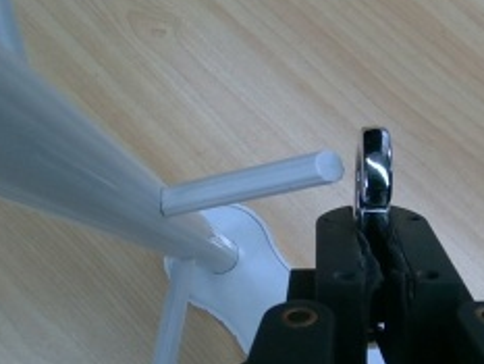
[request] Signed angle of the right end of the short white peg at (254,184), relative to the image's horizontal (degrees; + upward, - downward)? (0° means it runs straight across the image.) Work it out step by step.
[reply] Ends: right (342,164); left (161,204)
Result: 12
